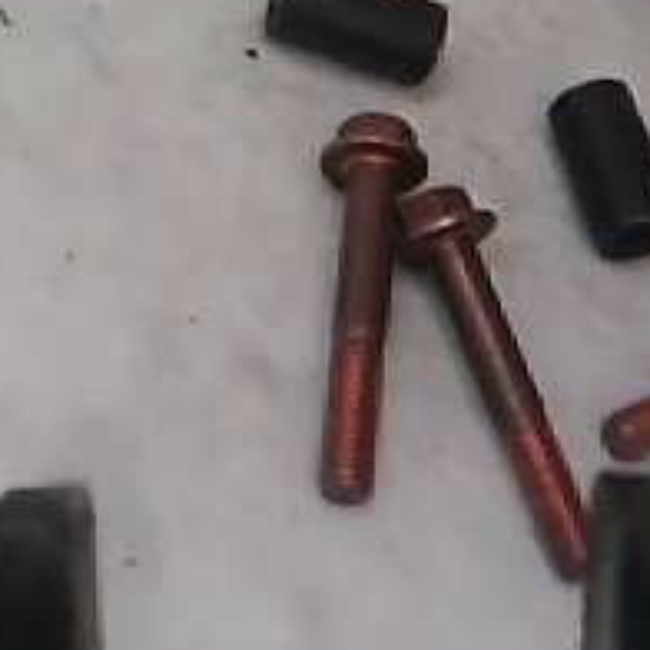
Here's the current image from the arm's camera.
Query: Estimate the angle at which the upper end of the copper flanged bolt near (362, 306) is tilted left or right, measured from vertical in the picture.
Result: 5 degrees right
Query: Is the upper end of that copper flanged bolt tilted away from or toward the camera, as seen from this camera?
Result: Away
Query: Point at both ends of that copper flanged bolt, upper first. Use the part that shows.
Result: (379, 113) and (345, 503)
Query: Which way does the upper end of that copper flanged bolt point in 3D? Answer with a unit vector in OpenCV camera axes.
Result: [0.09, -0.89, 0.45]
